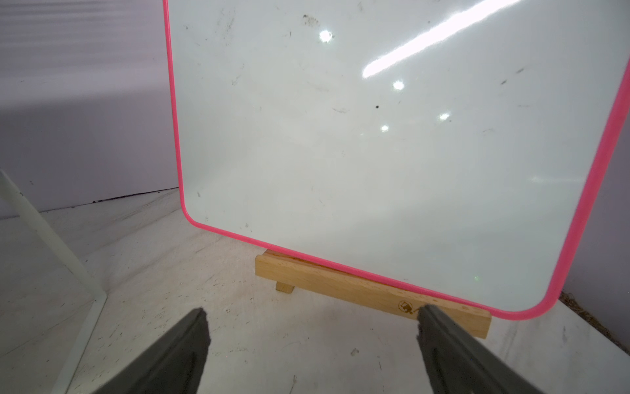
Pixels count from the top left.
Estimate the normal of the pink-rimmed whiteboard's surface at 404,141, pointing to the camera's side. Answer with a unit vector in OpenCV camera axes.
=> [-0.37, 0.23, -0.90]
